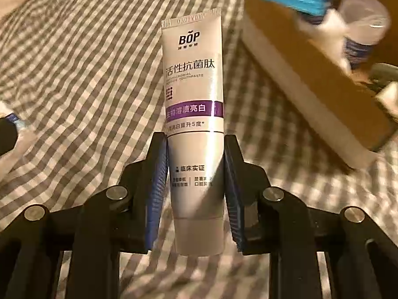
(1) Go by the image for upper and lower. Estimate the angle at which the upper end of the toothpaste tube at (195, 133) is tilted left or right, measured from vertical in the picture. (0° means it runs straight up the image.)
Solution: left by 3°
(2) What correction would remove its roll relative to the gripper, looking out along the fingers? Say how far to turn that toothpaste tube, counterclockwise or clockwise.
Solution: turn it clockwise by 4°
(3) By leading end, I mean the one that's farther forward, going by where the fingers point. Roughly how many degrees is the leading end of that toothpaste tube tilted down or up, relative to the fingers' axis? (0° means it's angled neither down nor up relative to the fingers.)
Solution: up by 55°
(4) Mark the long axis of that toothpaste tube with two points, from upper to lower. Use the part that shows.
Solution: (188, 9) and (201, 256)
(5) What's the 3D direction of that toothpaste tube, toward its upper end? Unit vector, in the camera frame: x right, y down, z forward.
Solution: x=-0.06, y=-1.00, z=0.06
